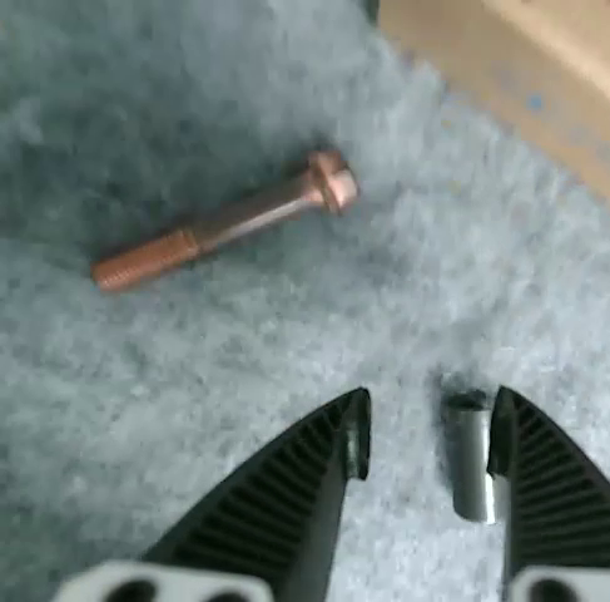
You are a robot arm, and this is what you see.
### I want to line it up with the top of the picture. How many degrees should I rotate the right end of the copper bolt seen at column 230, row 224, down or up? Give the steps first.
Ends: right column 350, row 170; left column 96, row 284
Result: turn it 24 degrees down

